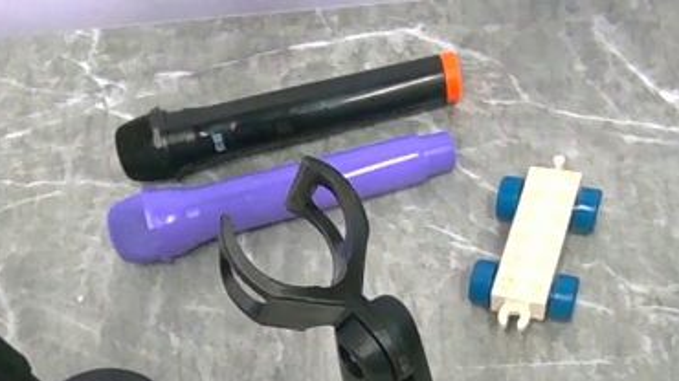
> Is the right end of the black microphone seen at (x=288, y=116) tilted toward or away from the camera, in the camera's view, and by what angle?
away from the camera by 2°
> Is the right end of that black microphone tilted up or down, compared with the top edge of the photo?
up
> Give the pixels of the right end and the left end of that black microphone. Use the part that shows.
(x=461, y=75) and (x=118, y=157)
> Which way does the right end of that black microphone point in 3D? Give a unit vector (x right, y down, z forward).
x=0.97, y=-0.22, z=0.07
